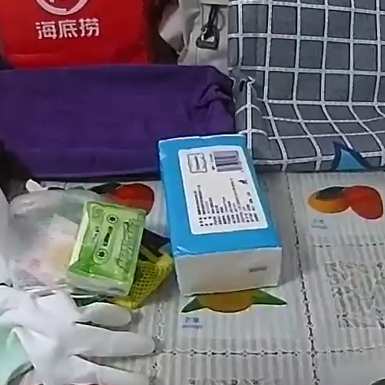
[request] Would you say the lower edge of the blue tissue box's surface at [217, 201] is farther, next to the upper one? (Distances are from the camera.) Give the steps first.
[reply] Normal (right, down, forward): x=-0.01, y=-0.74, z=-0.68
Result: Nope.
